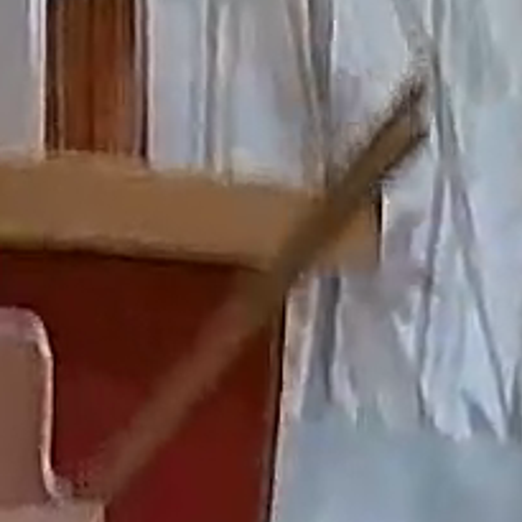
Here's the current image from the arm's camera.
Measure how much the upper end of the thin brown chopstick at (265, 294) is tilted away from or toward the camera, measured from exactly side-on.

Toward the camera by 3°.

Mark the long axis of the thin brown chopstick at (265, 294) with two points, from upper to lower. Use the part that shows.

(435, 88) and (88, 501)

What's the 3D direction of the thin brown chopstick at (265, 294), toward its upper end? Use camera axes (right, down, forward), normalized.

x=0.65, y=-0.76, z=-0.04

